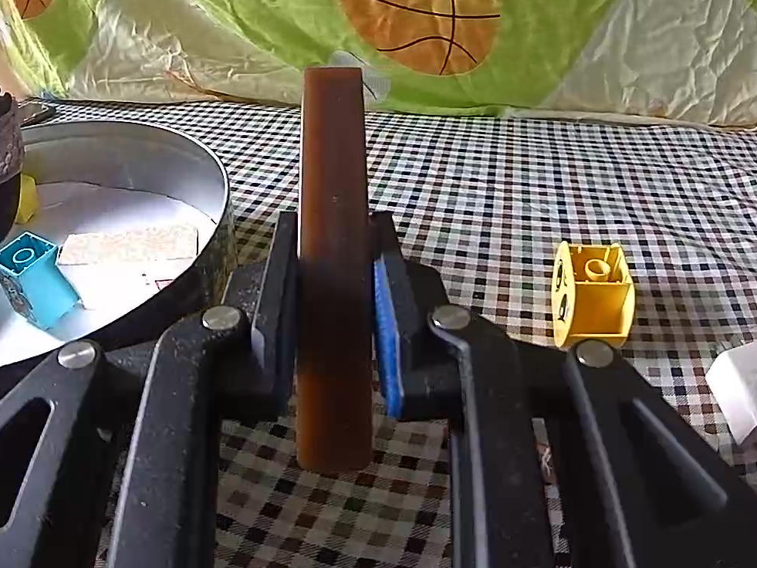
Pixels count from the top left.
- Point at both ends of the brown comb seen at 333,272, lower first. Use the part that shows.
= 339,474 and 328,67
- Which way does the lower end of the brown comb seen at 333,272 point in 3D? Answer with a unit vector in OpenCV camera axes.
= [0.05, 0.99, -0.12]
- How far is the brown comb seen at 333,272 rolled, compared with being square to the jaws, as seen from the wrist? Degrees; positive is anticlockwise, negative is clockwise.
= 2
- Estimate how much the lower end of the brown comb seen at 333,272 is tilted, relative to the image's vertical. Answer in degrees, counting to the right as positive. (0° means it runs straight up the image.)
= 2
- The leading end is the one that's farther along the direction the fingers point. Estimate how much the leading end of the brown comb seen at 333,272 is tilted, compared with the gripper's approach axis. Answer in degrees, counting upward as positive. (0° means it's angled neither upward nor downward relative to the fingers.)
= 46
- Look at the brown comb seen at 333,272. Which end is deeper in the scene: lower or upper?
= the upper end
